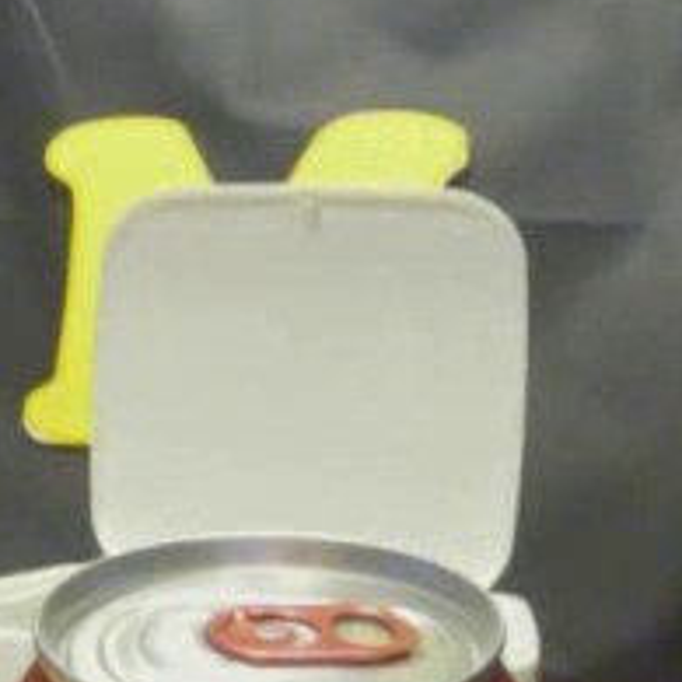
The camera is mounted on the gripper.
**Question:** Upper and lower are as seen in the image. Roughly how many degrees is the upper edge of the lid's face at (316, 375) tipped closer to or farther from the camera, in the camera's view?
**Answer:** Closer by 3°.

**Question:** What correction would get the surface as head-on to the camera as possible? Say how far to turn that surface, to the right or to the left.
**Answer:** Turn it right by 12°.

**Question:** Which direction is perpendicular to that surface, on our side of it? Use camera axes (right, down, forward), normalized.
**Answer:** x=-0.19, y=0.02, z=-0.98

